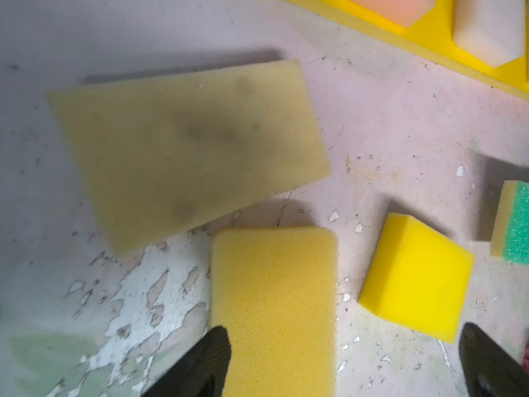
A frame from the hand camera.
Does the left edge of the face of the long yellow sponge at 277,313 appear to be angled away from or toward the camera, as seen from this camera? Toward
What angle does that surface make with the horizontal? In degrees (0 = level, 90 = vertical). 1°
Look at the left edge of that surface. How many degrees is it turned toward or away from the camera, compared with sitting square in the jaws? 28° toward
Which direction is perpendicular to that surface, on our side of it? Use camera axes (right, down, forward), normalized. x=0.21, y=0.01, z=-0.98
